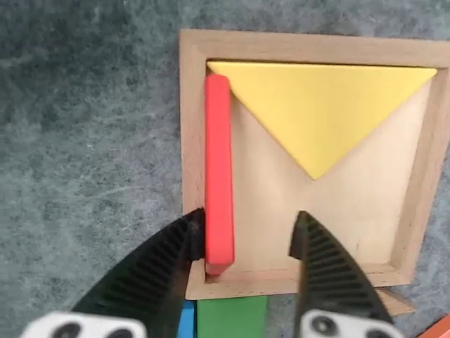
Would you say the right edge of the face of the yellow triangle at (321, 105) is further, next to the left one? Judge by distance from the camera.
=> Yep.
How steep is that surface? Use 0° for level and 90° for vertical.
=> 3°.
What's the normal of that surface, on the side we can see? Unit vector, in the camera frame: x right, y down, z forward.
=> (0.17, 0.27, -0.95)
